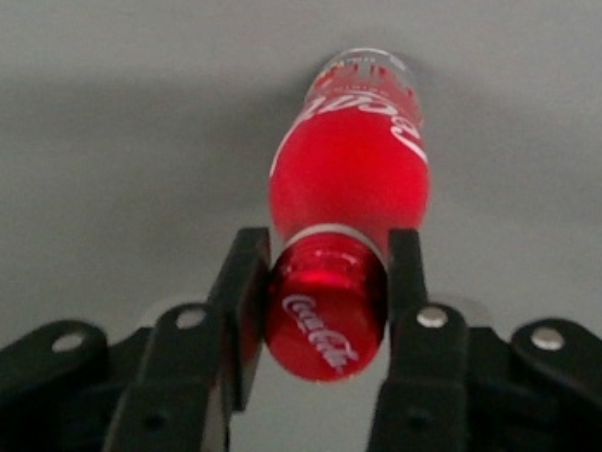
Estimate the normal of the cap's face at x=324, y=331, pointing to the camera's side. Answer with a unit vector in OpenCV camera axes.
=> [-0.12, 0.42, -0.90]
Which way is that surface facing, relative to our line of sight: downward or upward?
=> downward
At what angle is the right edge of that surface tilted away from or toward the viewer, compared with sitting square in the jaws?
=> 2 degrees toward the viewer
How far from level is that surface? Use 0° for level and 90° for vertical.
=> 1 degree
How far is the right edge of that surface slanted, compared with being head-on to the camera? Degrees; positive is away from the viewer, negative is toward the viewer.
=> -6
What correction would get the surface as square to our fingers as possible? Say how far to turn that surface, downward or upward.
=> turn it 2 degrees upward
